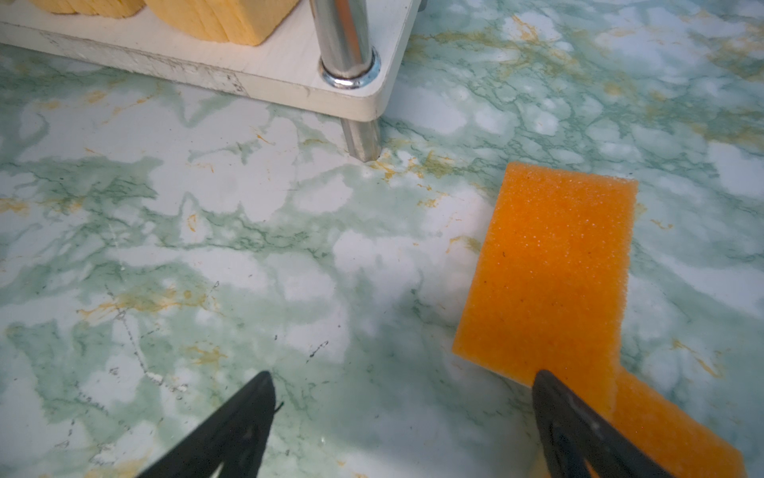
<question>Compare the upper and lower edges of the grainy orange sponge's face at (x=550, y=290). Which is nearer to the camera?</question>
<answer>lower</answer>
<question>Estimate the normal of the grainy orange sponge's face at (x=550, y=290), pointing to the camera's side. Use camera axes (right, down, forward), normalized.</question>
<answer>[-0.31, -0.43, -0.85]</answer>
